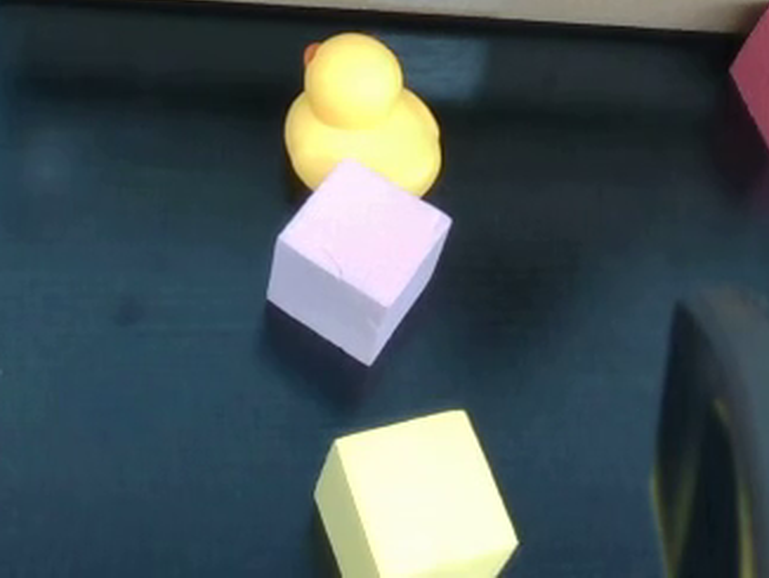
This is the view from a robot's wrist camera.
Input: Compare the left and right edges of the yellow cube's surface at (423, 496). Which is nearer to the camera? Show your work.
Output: Normal (right, down, forward): x=0.15, y=-0.47, z=-0.87
Result: the left edge
